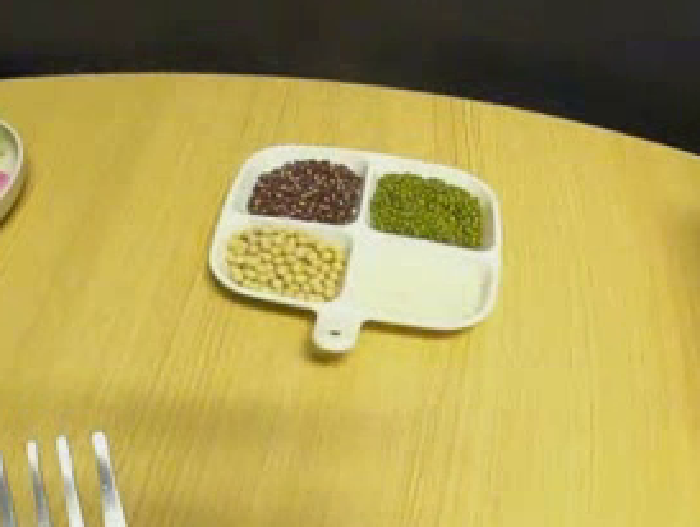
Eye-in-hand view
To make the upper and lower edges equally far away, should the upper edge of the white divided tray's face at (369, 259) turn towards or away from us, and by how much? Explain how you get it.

Normal (right, down, forward): [0.00, -0.72, -0.69]
Result: Turn it towards us by 47°

